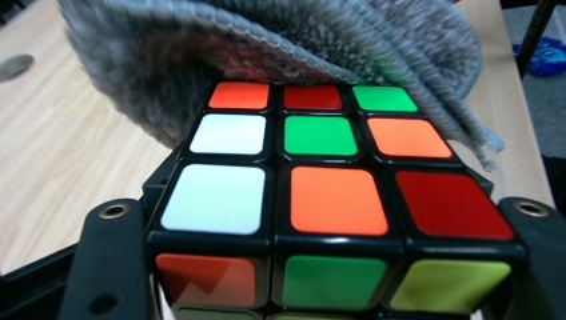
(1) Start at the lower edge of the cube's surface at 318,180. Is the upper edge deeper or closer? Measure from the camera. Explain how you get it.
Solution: Normal (right, down, forward): x=0.01, y=-0.72, z=-0.69
Result: deeper
